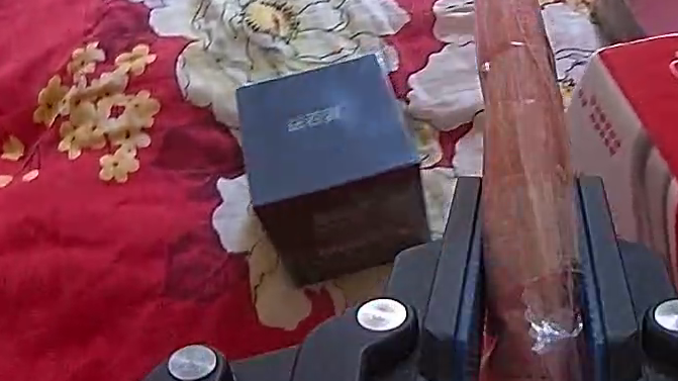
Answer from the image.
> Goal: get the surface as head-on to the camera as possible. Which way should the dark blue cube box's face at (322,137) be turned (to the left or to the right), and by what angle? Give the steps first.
Normal (right, down, forward): (-0.17, -0.57, -0.80)
Result: Turn it right by 14°.
